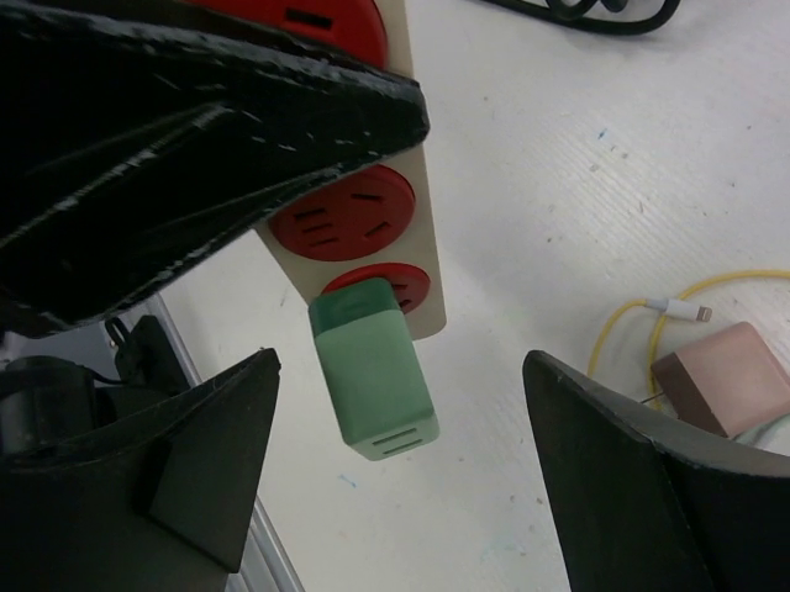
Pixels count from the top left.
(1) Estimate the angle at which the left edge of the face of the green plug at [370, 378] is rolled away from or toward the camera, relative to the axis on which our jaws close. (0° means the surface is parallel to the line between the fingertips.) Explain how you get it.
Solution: Normal (right, down, forward): x=-0.13, y=-0.29, z=-0.95
Line between the fingertips: x=1.00, y=0.00, z=-0.02
Result: Away by 6°
